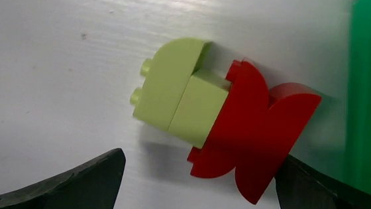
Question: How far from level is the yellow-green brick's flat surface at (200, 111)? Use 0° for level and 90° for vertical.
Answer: 2°

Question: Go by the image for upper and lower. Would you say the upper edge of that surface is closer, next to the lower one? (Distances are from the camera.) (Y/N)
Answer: Y

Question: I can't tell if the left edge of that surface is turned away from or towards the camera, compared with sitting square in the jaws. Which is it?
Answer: Away

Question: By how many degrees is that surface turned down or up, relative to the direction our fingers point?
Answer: 33° up

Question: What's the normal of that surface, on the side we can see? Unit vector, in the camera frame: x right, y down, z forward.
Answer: (-0.23, 0.21, -0.95)

